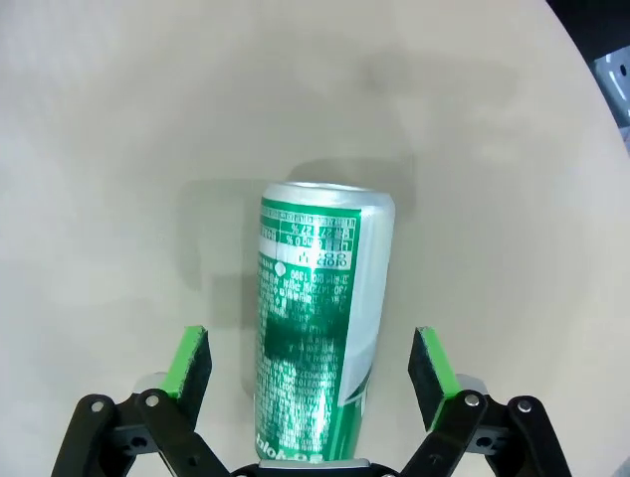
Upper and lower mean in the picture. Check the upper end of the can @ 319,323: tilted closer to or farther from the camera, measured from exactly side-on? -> closer to the camera
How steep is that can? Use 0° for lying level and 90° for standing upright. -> 2 degrees
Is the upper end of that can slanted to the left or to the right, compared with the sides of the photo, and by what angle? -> to the right by 3 degrees
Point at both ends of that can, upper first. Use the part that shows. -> 326,183 and 310,463
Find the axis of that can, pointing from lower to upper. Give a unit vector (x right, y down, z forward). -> x=0.05, y=-0.98, z=-0.17
